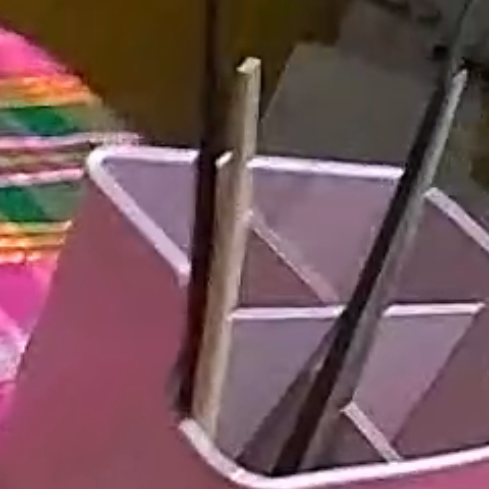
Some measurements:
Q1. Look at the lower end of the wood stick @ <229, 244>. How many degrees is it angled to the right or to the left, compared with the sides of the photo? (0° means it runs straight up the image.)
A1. Left by 8 degrees

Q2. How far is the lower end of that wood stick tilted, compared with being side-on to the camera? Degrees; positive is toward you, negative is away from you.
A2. -29

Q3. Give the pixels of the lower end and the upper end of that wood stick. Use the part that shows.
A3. <201, 431> and <251, 57>

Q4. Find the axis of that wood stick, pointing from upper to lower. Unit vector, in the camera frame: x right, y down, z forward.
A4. x=-0.14, y=0.87, z=0.47

